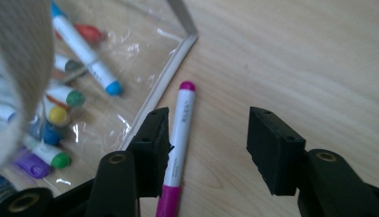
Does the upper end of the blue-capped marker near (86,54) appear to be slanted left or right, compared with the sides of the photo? Left.
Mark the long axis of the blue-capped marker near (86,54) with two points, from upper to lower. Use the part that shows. (45,4) and (118,94)
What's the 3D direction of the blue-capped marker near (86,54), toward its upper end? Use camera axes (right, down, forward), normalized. x=-0.63, y=-0.77, z=0.04
